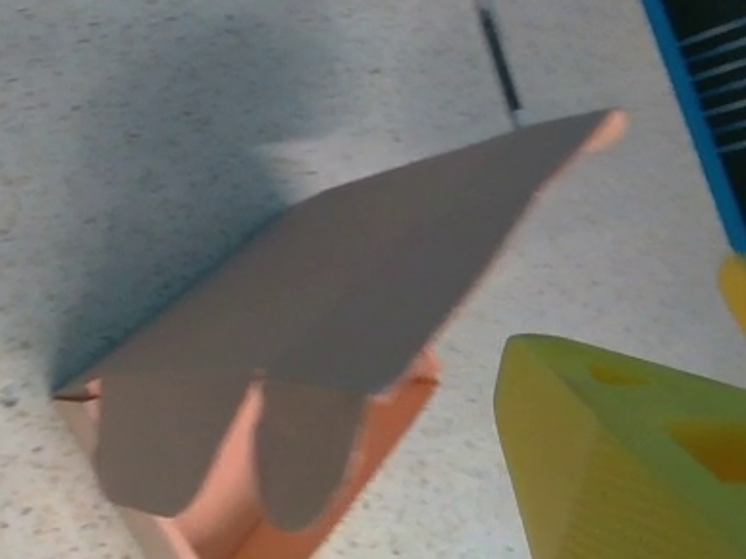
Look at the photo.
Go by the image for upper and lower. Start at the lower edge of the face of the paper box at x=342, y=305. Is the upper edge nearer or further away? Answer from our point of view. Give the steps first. Normal (right, down, forward): (-0.45, -0.82, -0.34)
Result: Further away.
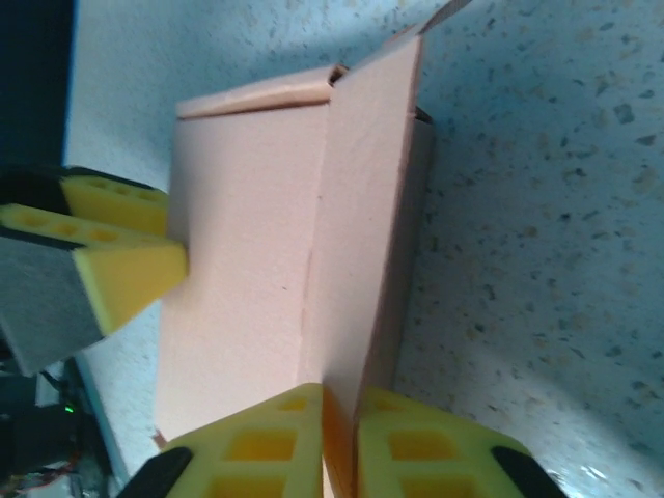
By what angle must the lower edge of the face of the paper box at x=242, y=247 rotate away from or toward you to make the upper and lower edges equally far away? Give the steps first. Normal (right, down, forward): (-0.74, 0.02, -0.67)
Result: Turn it 2 degrees toward me.
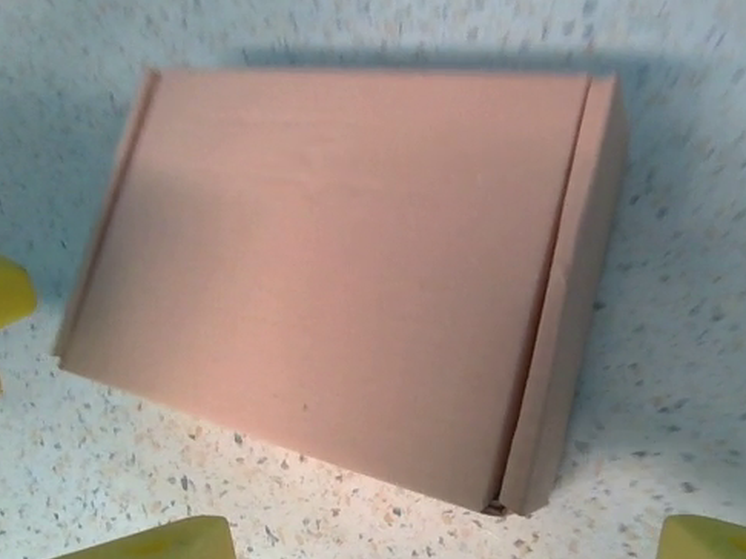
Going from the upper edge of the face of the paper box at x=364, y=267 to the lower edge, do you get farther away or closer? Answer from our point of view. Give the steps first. Normal (right, down, forward): (-0.45, -0.26, -0.85)
Result: Closer.
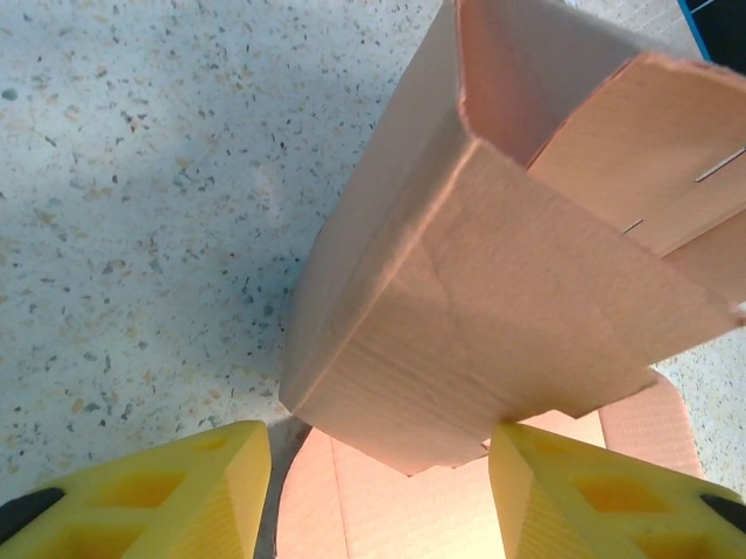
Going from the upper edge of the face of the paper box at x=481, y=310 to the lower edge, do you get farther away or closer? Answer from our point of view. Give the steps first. Normal (right, down, forward): (-0.22, 0.70, -0.69)
Result: Farther away.
